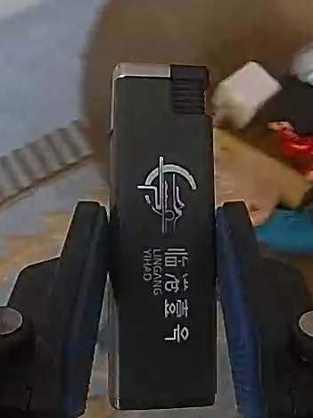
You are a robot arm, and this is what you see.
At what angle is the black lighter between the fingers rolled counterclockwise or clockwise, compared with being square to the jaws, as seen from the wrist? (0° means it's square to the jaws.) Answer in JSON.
{"direction": "CCW", "degrees": 1}
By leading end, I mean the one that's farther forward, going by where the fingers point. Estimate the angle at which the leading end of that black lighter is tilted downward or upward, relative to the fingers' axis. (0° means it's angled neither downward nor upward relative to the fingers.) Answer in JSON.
{"direction": "up", "degrees": 54}
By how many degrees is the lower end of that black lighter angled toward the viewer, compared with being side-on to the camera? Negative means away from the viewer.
5
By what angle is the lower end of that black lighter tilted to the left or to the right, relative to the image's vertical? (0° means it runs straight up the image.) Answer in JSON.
{"direction": "right", "degrees": 1}
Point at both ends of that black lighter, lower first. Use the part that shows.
(x=166, y=410) and (x=162, y=63)
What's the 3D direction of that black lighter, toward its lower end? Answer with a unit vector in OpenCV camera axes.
x=0.01, y=0.99, z=-0.13
